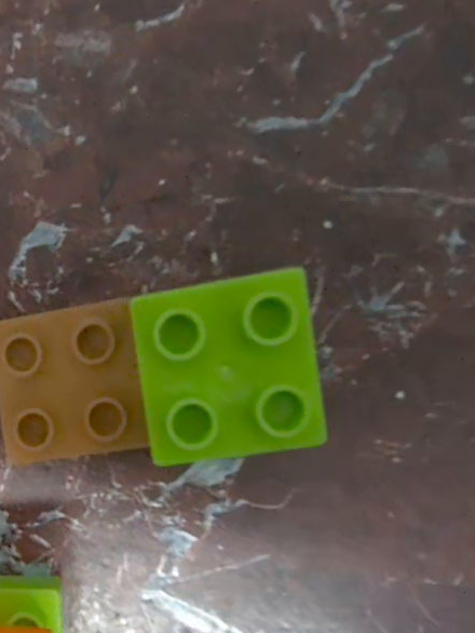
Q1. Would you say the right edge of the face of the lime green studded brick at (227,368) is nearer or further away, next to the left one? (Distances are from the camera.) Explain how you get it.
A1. Normal (right, down, forward): (0.18, -0.01, -0.98)
Result: further away

